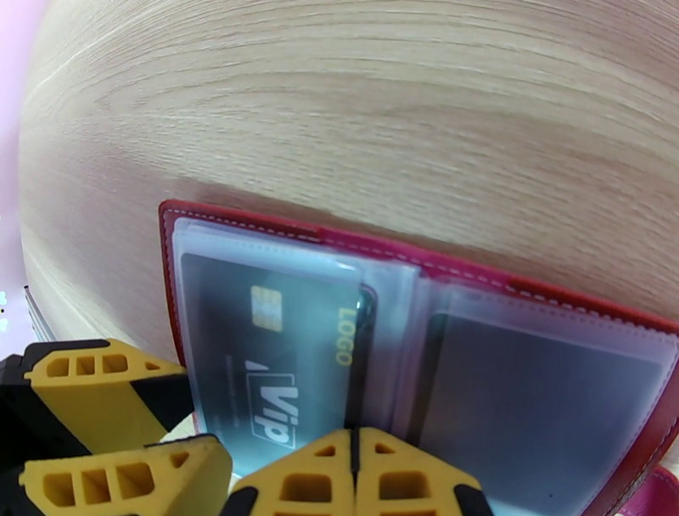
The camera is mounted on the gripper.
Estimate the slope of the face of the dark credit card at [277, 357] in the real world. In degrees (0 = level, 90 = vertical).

7 degrees

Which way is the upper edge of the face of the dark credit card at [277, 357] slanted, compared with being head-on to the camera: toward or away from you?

toward me

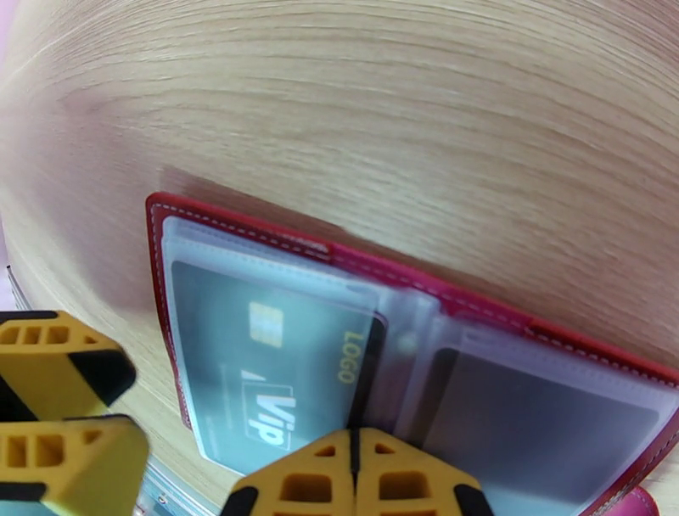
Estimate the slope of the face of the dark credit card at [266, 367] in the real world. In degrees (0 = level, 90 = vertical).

5 degrees

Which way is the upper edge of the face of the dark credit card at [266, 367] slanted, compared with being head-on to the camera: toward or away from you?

toward me

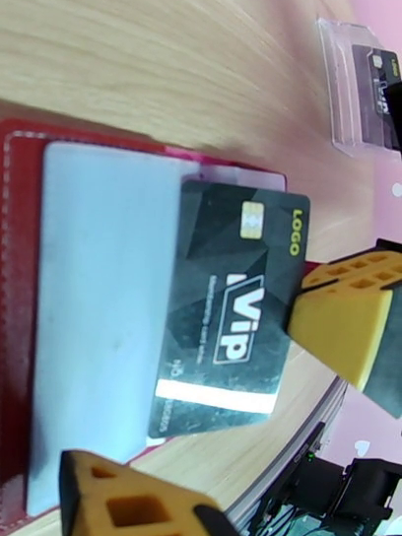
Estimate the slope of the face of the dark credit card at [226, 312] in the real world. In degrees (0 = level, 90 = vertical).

22 degrees

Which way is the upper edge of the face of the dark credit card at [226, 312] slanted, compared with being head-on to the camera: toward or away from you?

toward me

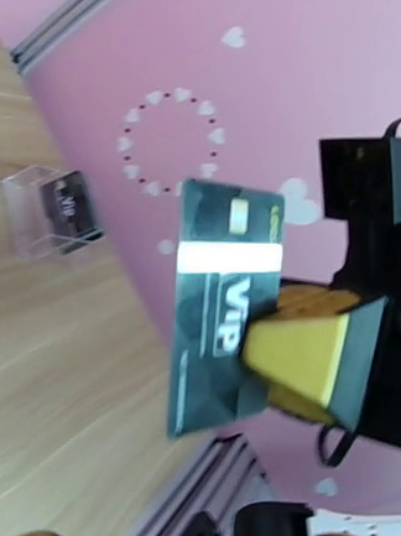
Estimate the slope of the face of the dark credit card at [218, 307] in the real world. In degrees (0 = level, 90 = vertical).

43 degrees

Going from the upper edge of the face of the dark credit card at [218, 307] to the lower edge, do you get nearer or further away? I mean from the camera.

further away

